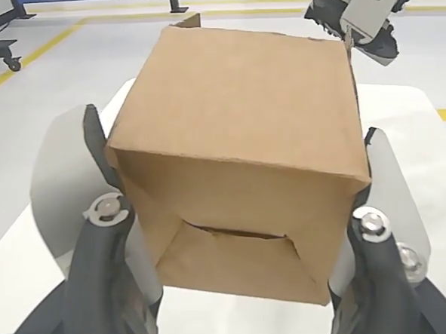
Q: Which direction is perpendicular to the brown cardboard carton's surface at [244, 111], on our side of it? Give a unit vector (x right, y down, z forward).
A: x=0.03, y=-0.67, z=-0.74
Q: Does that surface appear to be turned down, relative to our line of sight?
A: no
